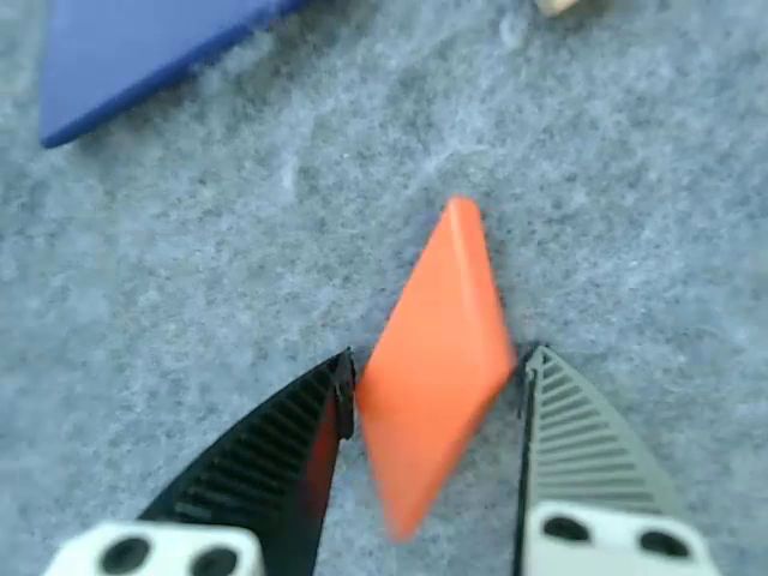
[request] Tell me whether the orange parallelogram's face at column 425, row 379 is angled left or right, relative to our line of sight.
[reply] Left
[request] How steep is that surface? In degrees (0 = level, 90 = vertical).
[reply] 38 degrees
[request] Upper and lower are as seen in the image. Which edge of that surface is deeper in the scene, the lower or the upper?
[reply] Lower
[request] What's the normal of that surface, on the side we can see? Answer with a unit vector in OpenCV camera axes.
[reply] x=-0.61, y=0.11, z=-0.78
